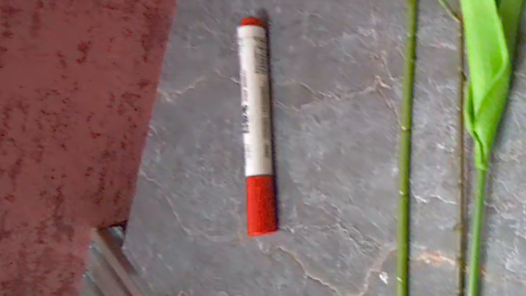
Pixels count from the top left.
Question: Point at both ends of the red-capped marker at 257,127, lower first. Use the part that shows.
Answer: 262,235 and 251,17

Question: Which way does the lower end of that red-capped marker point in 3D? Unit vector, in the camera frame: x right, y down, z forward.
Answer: [0.06, 0.99, -0.16]

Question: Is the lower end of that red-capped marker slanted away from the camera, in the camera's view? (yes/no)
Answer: No.

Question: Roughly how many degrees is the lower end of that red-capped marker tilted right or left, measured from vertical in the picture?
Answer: Right by 3 degrees.

